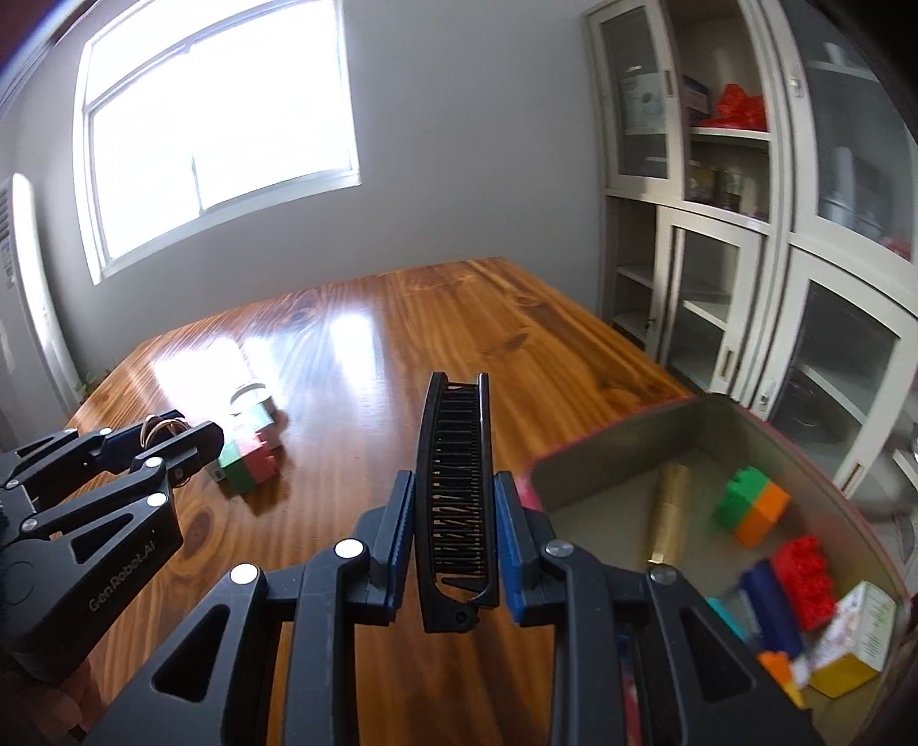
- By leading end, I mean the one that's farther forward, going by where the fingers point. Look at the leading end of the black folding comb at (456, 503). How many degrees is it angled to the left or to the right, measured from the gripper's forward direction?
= 2 degrees left
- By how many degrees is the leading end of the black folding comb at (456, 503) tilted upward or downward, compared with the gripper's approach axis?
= 35 degrees up
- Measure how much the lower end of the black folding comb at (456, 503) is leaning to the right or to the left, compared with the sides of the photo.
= 2 degrees right
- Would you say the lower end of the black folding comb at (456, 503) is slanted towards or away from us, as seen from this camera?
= Towards
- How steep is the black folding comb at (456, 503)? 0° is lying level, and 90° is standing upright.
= 15 degrees
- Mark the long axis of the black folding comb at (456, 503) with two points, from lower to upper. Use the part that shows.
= (460, 632) and (452, 372)
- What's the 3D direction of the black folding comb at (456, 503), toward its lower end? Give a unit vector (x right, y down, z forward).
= x=0.03, y=0.72, z=-0.69
